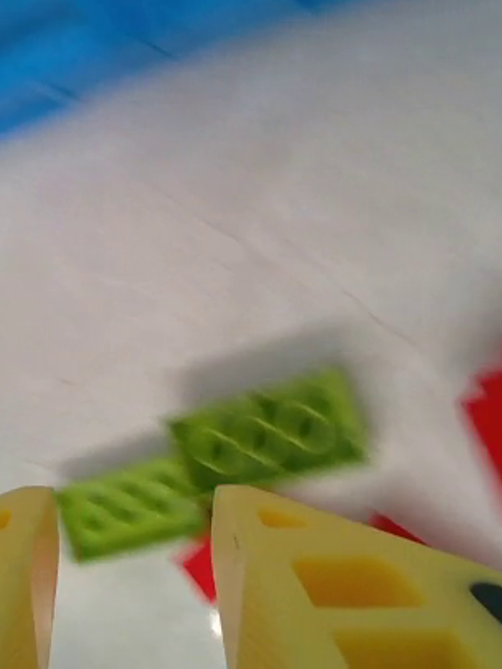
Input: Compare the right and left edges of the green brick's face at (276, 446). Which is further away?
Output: the left edge
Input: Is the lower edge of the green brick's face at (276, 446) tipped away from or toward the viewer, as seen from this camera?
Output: away from the viewer
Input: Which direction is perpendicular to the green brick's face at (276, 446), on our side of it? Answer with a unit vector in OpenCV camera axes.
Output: x=-0.31, y=0.08, z=-0.95
